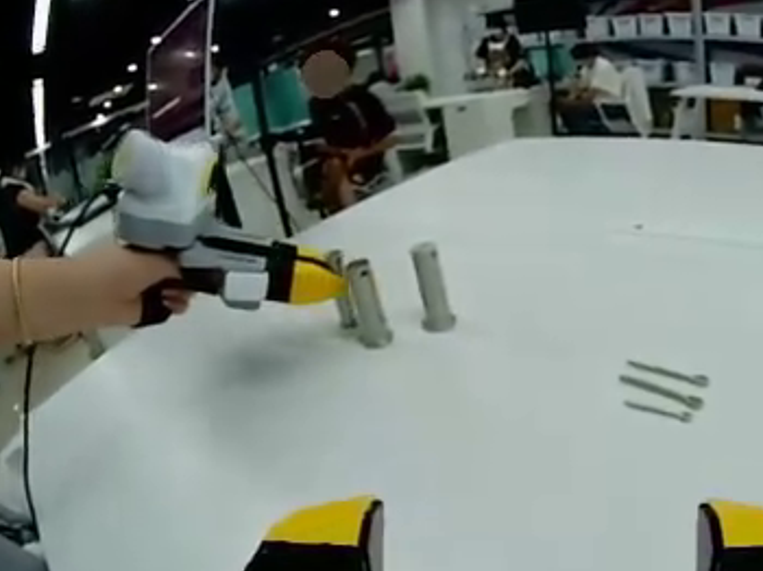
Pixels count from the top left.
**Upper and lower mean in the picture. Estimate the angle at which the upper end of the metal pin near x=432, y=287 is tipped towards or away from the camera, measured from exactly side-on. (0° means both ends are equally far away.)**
22 degrees towards

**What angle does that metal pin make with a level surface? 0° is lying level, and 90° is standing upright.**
87 degrees

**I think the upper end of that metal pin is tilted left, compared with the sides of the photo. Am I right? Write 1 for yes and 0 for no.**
1

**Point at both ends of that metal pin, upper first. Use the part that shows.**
x=422, y=243 and x=442, y=331

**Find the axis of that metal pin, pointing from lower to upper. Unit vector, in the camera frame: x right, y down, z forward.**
[-0.25, -0.90, -0.34]

